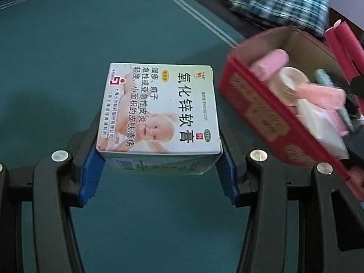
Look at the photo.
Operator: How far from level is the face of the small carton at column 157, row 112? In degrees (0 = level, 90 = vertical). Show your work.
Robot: Normal (right, down, forward): [0.11, -0.33, -0.94]
Up: [0.17, -0.46, -0.87]
Result: 9°
